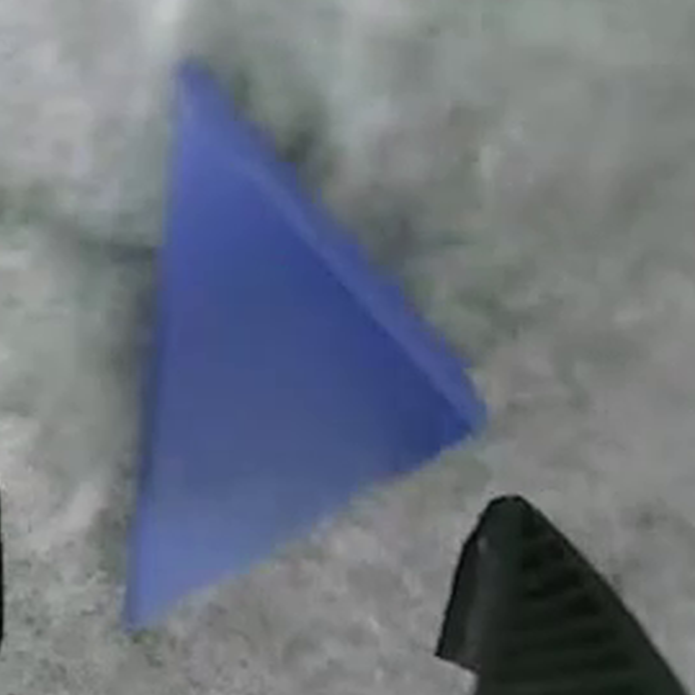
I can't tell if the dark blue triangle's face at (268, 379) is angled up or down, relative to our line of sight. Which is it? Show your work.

Normal (right, down, forward): [0.11, 0.55, -0.83]
Result: Down.

